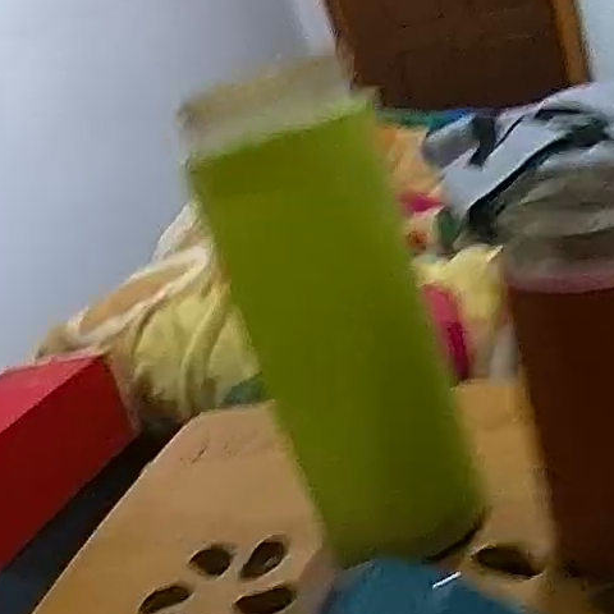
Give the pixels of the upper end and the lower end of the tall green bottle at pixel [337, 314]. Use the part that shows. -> [261, 72] and [419, 559]
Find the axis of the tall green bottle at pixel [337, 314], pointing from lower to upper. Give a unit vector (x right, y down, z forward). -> (-0.32, -0.91, -0.27)
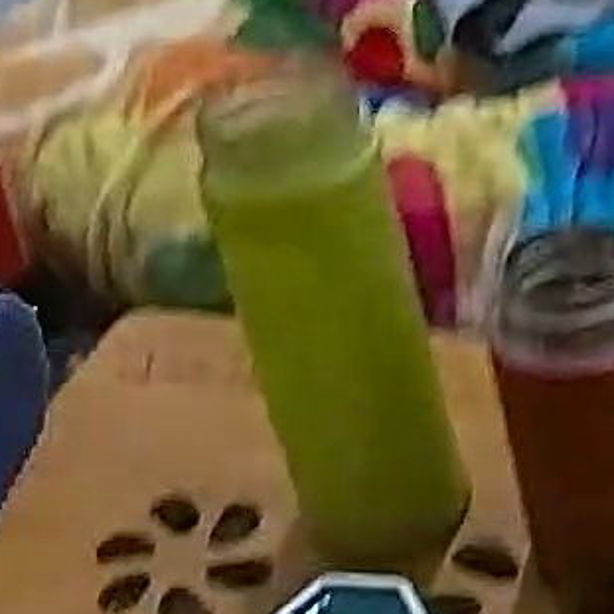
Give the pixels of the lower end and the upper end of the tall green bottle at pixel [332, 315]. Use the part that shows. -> [410, 561] and [263, 66]
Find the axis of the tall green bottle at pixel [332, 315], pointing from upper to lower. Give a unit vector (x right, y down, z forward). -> (0.24, 0.82, 0.51)
